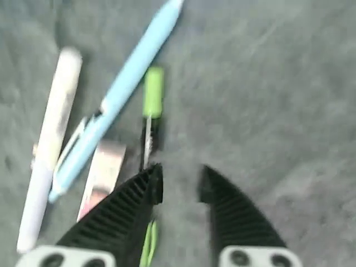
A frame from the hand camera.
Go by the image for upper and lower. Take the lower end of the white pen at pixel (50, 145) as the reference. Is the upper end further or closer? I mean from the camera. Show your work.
Ends: upper (73, 48); lower (24, 253)
Axis, lower to upper (right, down, forward): (0.39, -0.84, -0.38)
Result: closer
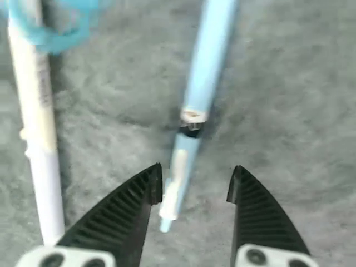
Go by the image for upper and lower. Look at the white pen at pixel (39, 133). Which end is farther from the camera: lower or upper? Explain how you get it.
Ends: upper (24, 17); lower (55, 244)
Axis, lower to upper (right, down, forward): (0.10, -0.90, -0.42)
Result: the lower end
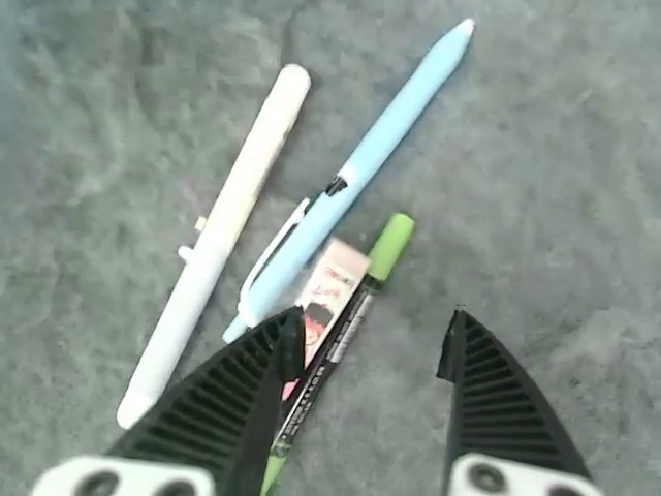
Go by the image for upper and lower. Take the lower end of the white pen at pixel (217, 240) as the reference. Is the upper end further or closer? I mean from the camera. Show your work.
Ends: upper (300, 67); lower (125, 428)
Axis, lower to upper (right, down, forward): (0.45, -0.89, -0.07)
Result: closer
